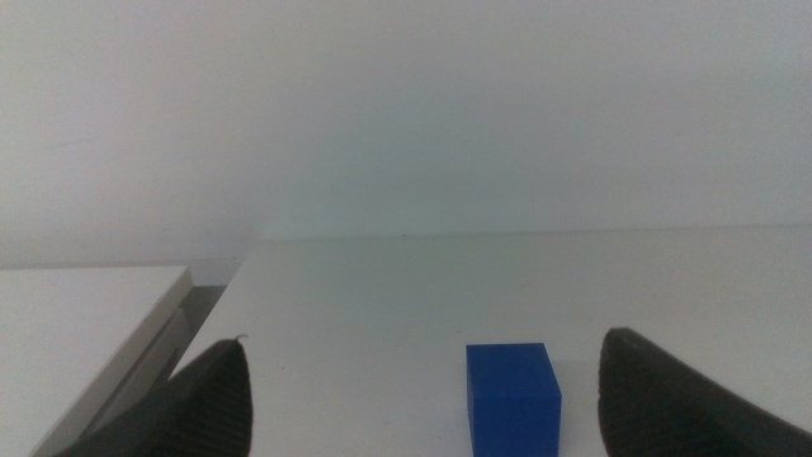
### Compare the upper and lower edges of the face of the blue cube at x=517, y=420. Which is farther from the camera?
Lower

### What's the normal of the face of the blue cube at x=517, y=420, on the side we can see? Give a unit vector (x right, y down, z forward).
[-0.04, 0.46, -0.89]

